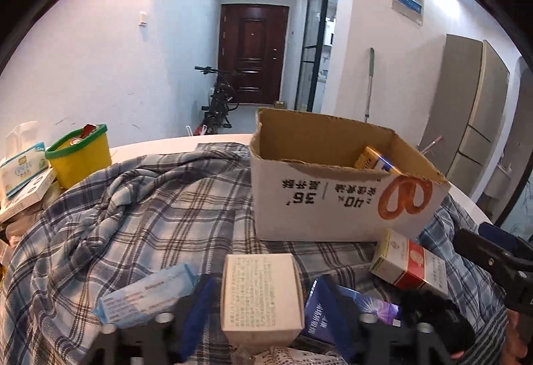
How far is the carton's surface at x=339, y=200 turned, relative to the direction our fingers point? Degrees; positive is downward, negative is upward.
30

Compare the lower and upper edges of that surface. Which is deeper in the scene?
the lower edge

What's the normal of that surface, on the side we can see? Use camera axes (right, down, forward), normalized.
(0.01, 0.56, -0.83)

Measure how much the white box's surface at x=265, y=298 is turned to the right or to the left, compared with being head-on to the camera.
to the left by 1°

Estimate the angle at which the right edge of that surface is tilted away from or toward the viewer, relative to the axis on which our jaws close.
toward the viewer by 2°

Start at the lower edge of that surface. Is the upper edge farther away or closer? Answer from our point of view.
farther away

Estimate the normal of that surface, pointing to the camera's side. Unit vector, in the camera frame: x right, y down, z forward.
(-0.01, -0.82, -0.57)

